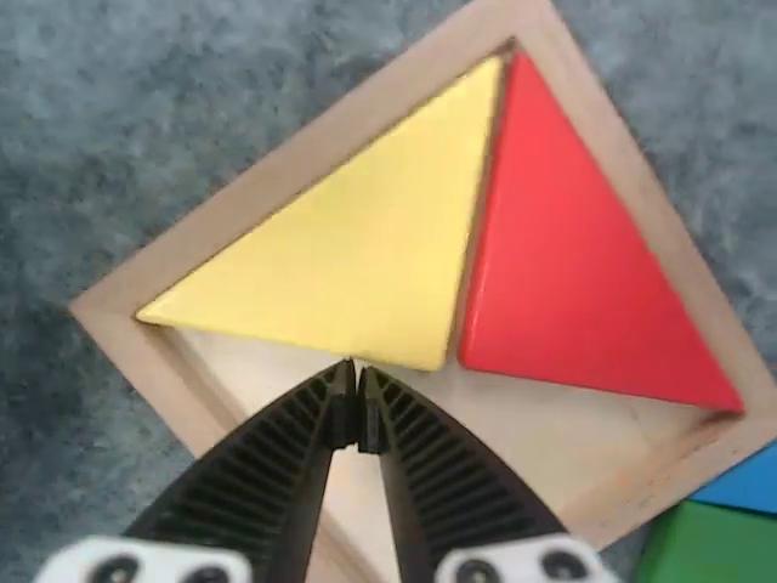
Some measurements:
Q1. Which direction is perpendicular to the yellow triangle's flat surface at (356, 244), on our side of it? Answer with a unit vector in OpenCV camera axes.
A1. x=0.04, y=0.18, z=-0.98

